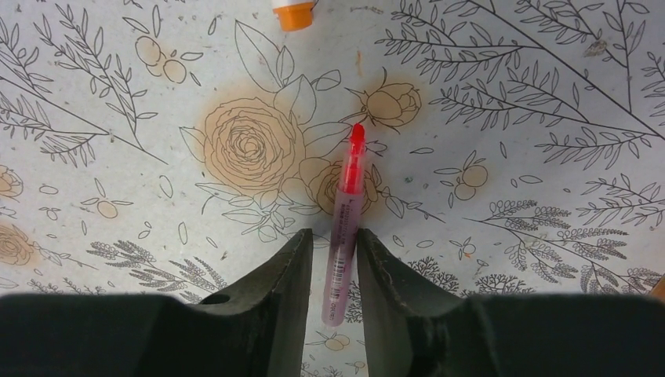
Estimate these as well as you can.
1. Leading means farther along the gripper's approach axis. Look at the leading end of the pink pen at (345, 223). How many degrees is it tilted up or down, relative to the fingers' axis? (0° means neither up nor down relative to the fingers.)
up by 68°
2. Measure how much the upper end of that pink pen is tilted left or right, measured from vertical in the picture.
right by 8°
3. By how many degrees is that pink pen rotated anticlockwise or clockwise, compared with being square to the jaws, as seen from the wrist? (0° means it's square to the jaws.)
clockwise by 7°
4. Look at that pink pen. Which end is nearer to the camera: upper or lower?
the upper end
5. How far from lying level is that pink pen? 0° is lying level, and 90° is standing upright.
2°
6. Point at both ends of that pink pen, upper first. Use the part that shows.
(359, 124) and (331, 326)
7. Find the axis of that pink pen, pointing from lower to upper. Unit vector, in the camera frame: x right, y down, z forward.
[0.10, -0.88, -0.46]
